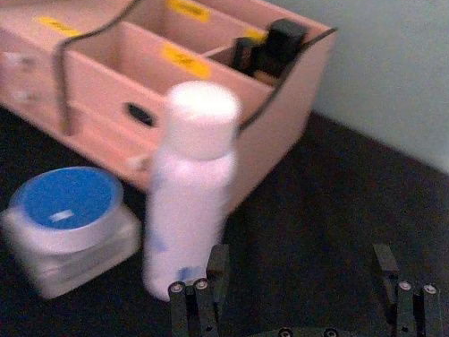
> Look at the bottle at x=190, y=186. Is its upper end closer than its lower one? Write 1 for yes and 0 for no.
1
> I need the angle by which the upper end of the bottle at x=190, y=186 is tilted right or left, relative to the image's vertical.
12° right
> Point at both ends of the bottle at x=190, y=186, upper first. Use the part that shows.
x=212, y=82 and x=167, y=300
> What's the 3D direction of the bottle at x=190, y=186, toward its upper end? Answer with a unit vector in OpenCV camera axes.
[0.20, -0.79, -0.58]
